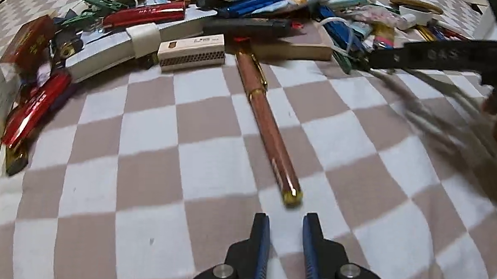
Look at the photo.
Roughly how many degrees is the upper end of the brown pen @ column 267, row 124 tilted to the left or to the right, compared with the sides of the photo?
19 deg to the left
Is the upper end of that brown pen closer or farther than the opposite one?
farther
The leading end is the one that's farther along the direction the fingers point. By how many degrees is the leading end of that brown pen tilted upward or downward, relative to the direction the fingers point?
39 deg upward
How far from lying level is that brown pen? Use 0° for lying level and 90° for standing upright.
0 deg
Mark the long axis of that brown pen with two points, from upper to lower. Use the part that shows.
column 240, row 42 and column 295, row 206
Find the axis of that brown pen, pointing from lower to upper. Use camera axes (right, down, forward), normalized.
x=-0.19, y=-0.74, z=0.64
